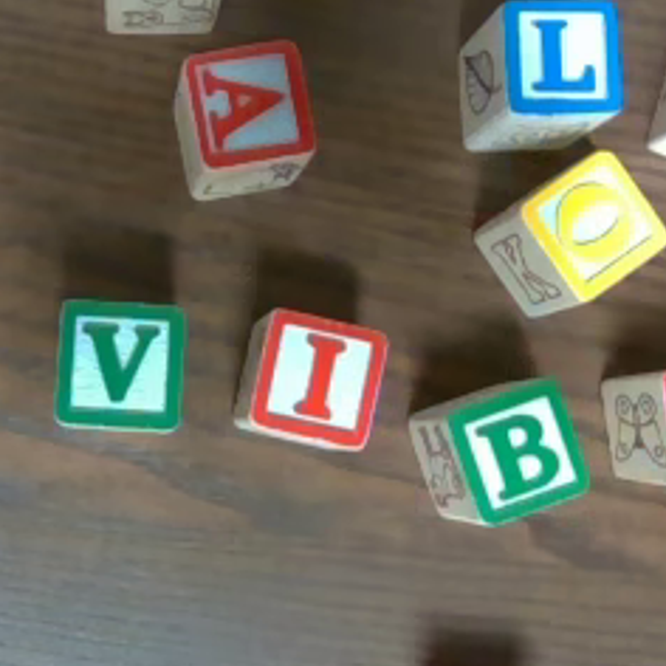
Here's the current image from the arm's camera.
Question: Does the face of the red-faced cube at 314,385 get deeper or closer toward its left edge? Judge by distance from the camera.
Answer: Closer

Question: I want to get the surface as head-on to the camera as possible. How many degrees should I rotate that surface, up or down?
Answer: Turn it 3 degrees down

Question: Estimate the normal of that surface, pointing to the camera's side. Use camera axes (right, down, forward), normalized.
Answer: x=0.24, y=-0.11, z=-0.96

